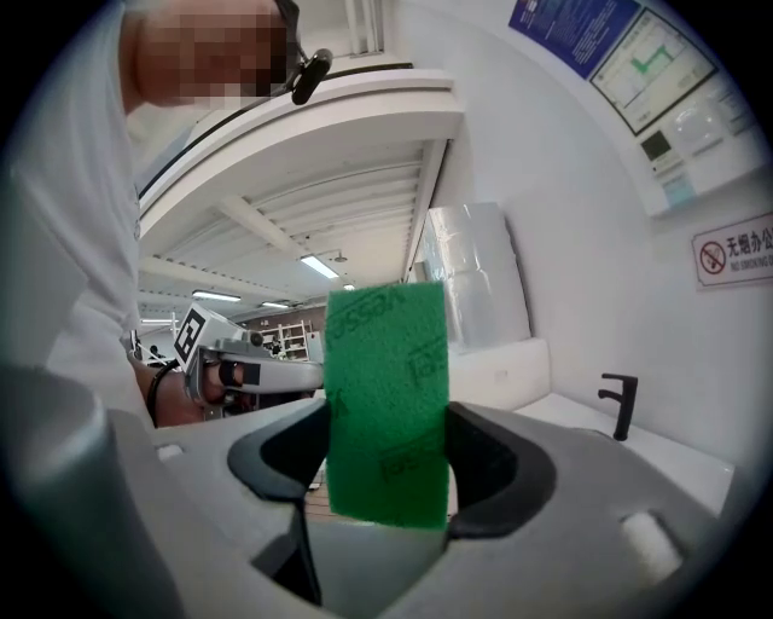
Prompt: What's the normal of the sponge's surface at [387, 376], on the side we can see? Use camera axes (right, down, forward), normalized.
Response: (-0.01, -0.10, -0.99)

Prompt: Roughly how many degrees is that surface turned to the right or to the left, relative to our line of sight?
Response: 1 deg left.

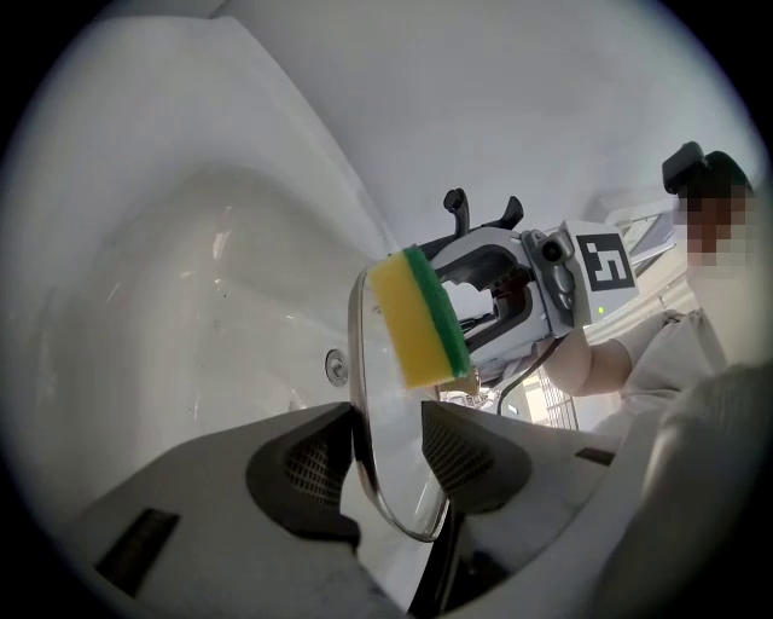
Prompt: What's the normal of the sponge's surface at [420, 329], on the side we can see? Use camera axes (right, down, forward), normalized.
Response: (-0.31, -0.09, -0.95)

